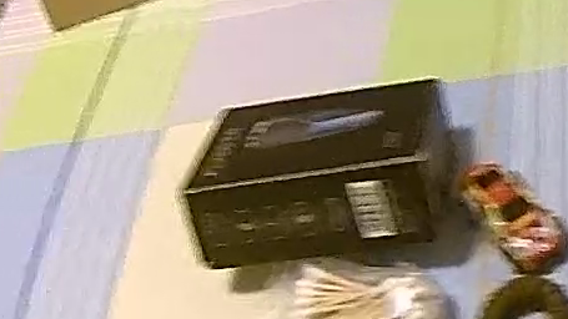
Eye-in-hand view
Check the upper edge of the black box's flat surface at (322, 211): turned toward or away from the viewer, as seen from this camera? Toward
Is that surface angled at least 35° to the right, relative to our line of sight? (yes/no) No
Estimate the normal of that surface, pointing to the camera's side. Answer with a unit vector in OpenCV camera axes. [-0.27, 0.44, -0.85]
